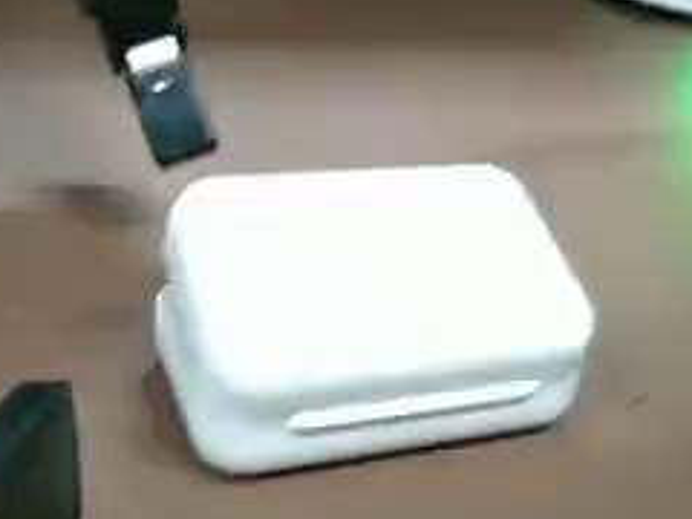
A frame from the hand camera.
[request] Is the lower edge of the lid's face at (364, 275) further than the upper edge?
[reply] no
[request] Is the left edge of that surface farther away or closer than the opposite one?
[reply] closer
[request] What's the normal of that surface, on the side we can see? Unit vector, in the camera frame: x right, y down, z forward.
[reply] (0.16, -0.68, -0.72)
